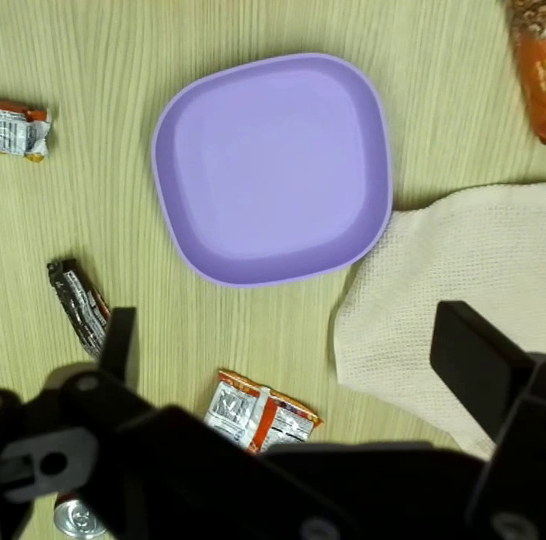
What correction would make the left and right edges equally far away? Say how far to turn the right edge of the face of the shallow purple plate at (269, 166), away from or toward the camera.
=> Turn it 7 degrees toward the camera
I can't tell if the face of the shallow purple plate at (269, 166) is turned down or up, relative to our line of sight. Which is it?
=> Down
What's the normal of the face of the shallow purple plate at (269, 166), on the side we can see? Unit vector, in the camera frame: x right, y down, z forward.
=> (0.11, 0.44, -0.89)
